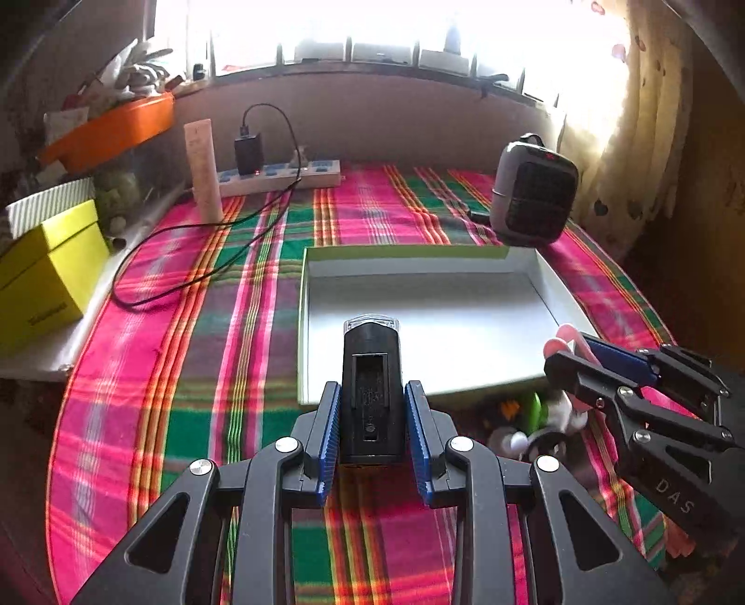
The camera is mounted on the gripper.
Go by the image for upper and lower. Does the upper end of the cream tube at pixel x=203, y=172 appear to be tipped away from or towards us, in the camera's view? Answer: Towards us
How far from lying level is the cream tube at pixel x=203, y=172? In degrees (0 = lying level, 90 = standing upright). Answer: 84°
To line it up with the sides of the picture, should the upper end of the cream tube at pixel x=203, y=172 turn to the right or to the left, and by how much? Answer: Turn it 11° to the right
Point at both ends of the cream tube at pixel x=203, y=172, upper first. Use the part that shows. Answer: x=195, y=121 and x=214, y=223
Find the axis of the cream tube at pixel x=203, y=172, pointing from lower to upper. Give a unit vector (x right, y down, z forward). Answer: x=0.01, y=-0.77, z=-0.64
